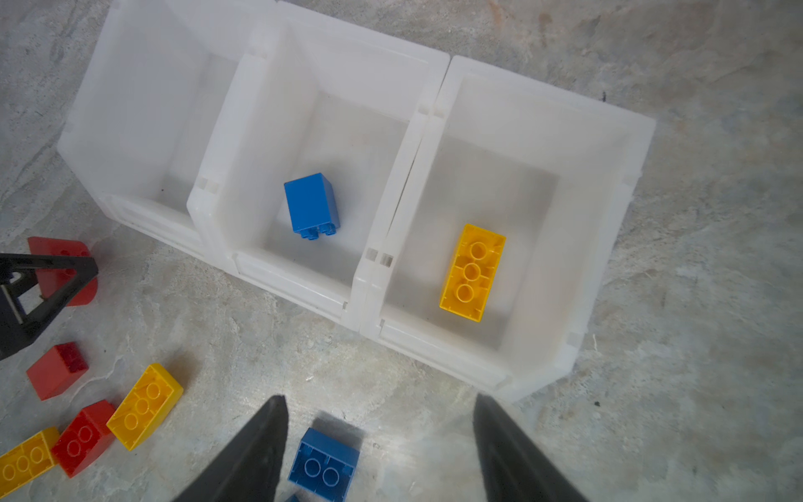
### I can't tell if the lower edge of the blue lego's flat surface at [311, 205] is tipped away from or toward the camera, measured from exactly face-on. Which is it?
Toward

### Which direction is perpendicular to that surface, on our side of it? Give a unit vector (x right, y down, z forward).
x=-0.02, y=-0.07, z=-1.00

